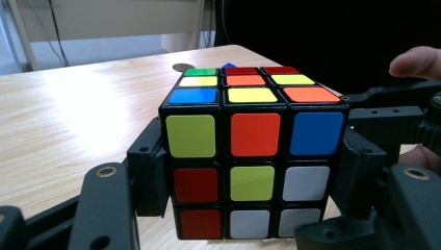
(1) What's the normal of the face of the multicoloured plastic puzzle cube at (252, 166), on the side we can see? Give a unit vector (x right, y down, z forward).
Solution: x=-0.08, y=0.38, z=-0.92
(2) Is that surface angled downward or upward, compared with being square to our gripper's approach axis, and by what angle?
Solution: 5° down.
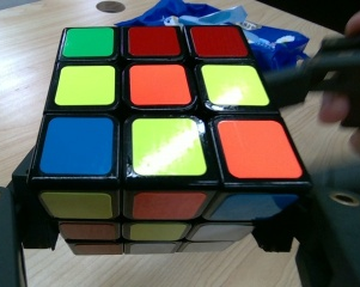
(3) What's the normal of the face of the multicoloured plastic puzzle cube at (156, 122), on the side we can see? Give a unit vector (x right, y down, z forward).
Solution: x=0.18, y=-0.52, z=-0.84
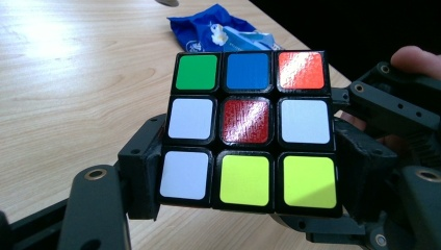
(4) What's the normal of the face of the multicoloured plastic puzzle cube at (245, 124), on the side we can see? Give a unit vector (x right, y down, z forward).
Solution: x=-0.12, y=-0.33, z=-0.94
